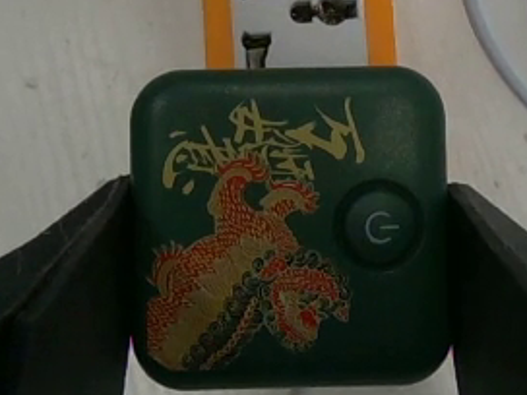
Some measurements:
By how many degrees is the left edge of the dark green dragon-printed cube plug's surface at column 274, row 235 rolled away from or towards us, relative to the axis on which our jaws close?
0°
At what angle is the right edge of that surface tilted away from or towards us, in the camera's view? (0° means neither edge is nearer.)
2° towards us
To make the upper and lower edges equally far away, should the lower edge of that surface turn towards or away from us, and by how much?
Turn it 3° towards us
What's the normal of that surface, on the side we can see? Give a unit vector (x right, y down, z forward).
(-0.04, 0.00, -1.00)
